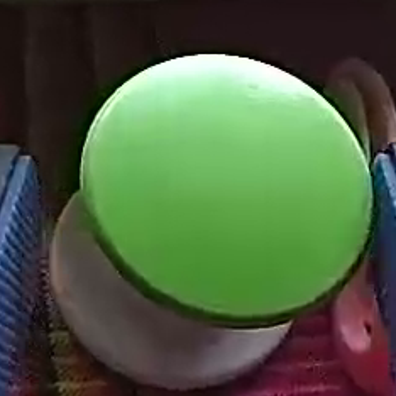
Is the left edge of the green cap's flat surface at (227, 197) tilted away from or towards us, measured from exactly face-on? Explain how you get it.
Normal (right, down, forward): [0.20, -0.38, -0.90]
Result: Towards.

